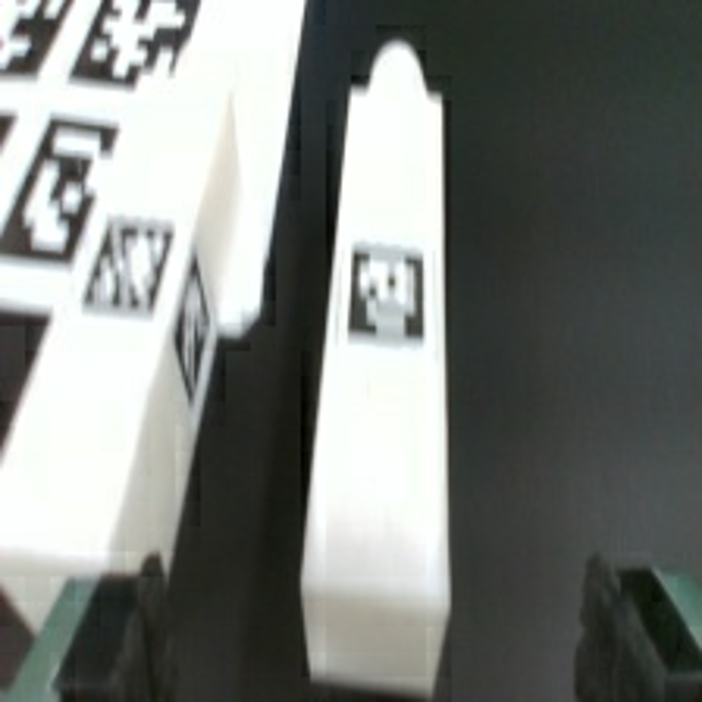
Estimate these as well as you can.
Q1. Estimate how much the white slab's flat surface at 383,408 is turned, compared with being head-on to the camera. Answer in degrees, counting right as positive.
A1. 4

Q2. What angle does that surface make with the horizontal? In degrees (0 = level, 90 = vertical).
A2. 3°

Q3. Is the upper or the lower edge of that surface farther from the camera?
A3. the upper edge

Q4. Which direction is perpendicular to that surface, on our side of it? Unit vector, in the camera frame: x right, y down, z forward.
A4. x=0.00, y=-0.66, z=-0.75

